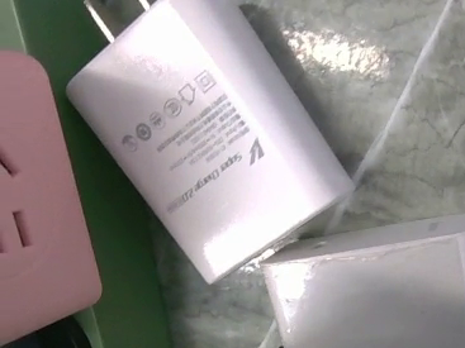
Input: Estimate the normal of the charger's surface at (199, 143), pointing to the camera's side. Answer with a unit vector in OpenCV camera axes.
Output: [-0.44, 0.07, -0.89]
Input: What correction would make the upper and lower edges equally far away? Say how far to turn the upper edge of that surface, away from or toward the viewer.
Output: turn it 2° away from the viewer
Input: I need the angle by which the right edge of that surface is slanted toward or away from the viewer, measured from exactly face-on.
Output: 29° toward
